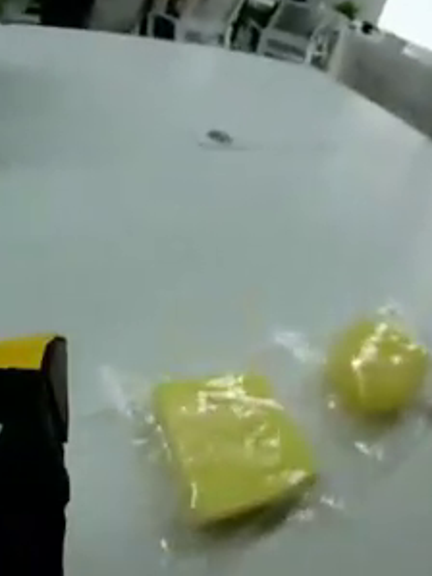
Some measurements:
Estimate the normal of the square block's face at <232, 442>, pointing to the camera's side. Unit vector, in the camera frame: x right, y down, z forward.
[0.25, -0.63, -0.74]
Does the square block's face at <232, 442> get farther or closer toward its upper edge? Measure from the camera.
Farther
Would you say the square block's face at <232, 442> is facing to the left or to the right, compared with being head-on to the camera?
Right
